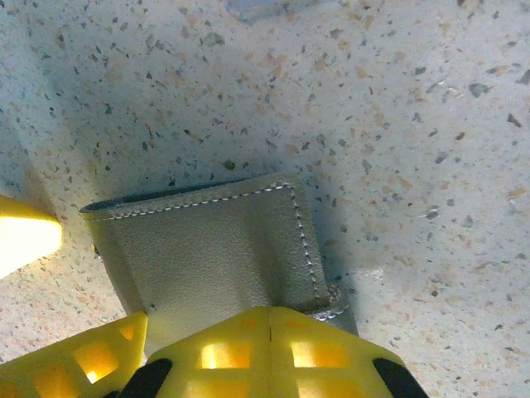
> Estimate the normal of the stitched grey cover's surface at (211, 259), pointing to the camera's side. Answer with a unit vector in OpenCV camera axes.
x=-0.23, y=0.32, z=-0.92
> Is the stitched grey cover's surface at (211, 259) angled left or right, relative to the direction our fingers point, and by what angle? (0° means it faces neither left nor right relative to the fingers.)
13 degrees left
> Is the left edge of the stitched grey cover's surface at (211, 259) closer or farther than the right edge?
farther
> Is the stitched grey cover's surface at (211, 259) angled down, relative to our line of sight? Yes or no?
yes
